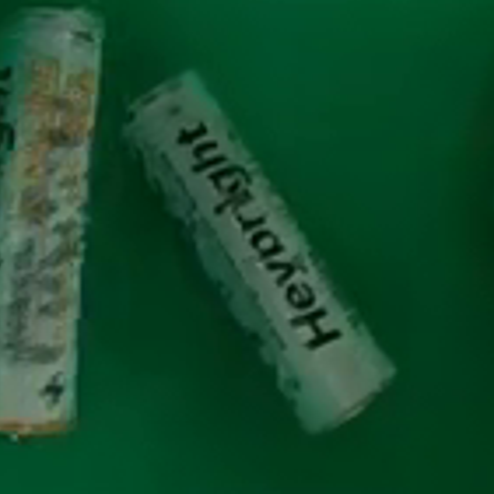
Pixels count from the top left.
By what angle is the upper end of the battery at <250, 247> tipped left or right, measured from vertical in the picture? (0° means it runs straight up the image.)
left by 32°
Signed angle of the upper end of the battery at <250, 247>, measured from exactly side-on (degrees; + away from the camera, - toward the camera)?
3
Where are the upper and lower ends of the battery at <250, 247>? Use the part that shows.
<151, 92> and <356, 414>
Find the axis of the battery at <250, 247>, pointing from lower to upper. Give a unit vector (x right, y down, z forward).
x=-0.55, y=-0.83, z=0.05
